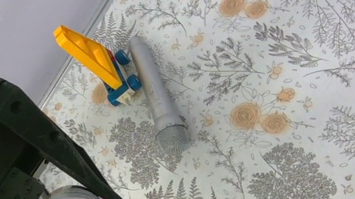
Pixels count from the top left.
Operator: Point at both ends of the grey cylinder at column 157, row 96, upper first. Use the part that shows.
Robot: column 134, row 36 and column 180, row 153
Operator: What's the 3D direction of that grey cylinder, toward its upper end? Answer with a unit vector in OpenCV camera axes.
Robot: (-0.33, -0.74, 0.59)
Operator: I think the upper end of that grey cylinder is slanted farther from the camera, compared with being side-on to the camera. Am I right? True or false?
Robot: true
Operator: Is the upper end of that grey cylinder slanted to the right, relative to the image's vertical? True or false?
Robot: false
